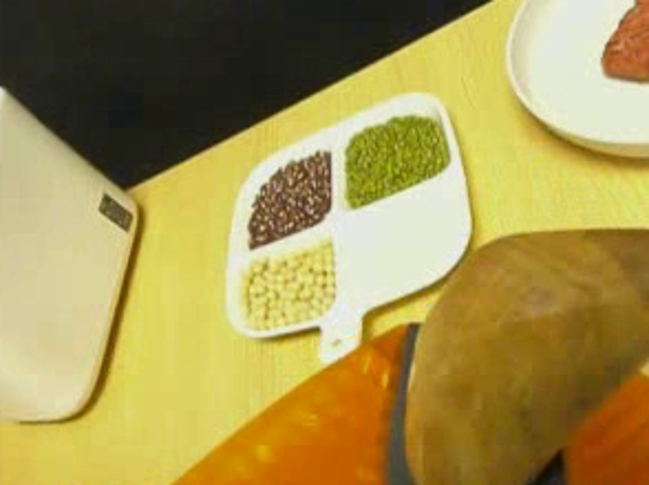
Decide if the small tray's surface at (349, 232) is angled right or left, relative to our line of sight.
left
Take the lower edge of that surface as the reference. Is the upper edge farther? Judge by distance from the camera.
yep
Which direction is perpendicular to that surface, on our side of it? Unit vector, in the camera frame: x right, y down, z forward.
(-0.56, -0.52, -0.64)
